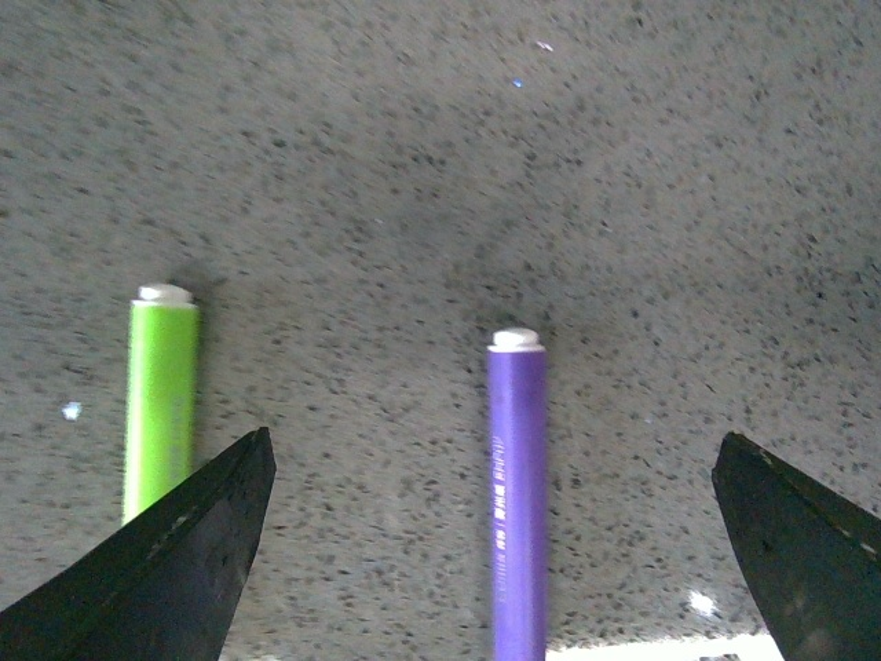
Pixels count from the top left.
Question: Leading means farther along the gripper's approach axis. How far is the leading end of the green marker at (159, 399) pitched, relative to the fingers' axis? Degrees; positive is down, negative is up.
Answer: -61

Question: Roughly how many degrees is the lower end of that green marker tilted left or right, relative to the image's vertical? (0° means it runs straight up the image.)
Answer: left by 1°

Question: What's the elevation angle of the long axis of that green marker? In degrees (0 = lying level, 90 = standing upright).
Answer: 2°

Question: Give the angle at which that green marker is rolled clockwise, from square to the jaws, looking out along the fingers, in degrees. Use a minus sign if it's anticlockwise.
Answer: 1

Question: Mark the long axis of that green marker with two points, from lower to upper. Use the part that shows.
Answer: (157, 520) and (162, 284)

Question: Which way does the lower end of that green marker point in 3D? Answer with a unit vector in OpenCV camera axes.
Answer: (-0.04, 1.00, 0.01)

